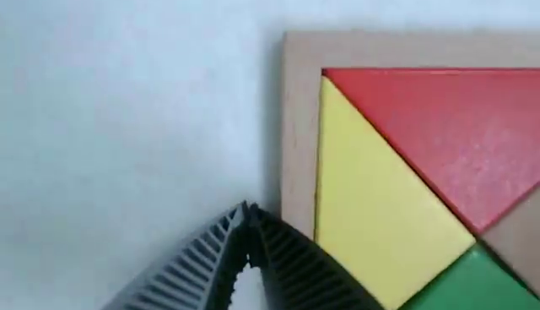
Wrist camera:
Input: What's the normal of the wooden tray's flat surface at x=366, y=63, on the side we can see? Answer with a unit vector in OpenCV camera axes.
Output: (0.06, 0.31, -0.95)
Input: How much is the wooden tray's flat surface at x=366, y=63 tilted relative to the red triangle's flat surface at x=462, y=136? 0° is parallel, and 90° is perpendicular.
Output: 0 degrees
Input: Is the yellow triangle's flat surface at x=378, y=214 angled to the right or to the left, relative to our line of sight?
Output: right
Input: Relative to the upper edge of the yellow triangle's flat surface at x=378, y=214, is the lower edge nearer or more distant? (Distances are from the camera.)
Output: more distant
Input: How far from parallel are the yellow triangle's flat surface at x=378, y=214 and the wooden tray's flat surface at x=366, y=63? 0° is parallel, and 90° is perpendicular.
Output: 4 degrees
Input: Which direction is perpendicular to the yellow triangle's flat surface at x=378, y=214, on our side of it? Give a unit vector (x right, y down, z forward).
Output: (0.12, 0.28, -0.95)
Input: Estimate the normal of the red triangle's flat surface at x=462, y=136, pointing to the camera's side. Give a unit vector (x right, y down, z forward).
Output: (0.06, 0.32, -0.95)
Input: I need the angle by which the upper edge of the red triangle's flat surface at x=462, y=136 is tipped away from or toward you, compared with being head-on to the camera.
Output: 18 degrees toward
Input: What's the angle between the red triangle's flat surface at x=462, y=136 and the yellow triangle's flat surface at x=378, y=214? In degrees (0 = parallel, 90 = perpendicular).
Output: 4 degrees
